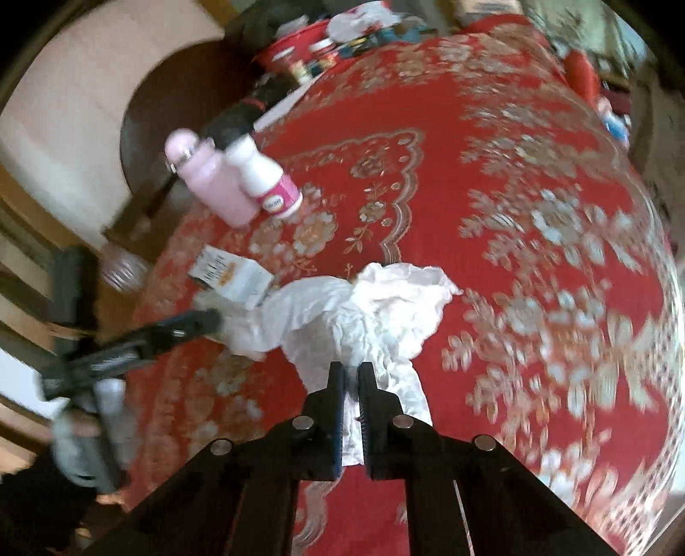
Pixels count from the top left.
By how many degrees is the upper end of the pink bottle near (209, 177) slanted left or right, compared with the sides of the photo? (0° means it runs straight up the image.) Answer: 40° left
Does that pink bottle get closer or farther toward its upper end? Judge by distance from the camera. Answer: closer
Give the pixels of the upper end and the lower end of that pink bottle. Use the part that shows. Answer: (172, 132) and (247, 223)
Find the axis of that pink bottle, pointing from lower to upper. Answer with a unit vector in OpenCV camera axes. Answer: x=-0.41, y=-0.60, z=-0.68
